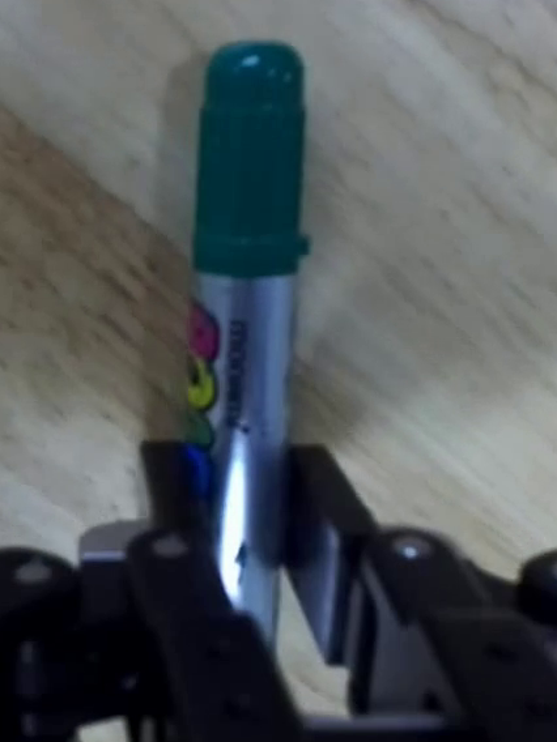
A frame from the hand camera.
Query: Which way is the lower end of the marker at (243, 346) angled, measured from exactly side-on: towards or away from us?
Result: Away from us.
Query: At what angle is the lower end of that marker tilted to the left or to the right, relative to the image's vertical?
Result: To the left by 2 degrees.
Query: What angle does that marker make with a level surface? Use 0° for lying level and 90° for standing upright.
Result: 6 degrees.
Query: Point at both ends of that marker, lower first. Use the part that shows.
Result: (234, 639) and (253, 42)
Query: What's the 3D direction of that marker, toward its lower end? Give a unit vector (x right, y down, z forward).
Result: [-0.04, 0.97, 0.24]
